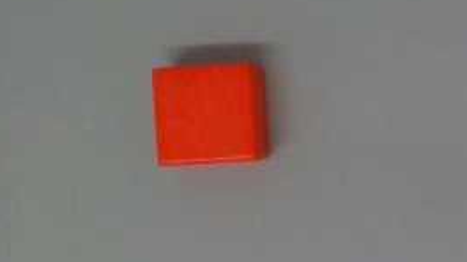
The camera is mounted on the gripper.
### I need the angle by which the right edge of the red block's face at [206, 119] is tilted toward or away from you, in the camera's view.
Toward by 16 degrees.

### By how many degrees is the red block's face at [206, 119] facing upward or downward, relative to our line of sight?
Up by 1 degree.

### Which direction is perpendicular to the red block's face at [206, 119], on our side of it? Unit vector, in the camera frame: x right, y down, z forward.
[-0.25, -0.01, -0.97]

